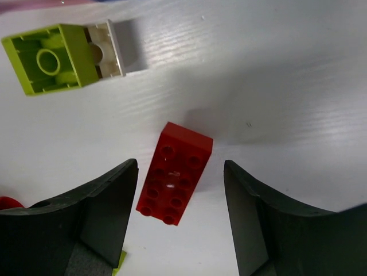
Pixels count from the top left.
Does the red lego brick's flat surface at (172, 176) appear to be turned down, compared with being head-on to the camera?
Yes.
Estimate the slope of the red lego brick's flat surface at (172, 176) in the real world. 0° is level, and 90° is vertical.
5 degrees.
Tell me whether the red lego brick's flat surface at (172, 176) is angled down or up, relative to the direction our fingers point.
Up.
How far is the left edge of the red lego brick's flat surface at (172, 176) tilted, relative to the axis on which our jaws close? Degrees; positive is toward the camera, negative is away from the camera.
-5
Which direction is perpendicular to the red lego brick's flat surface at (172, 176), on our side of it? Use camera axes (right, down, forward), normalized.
x=-0.11, y=0.47, z=-0.88
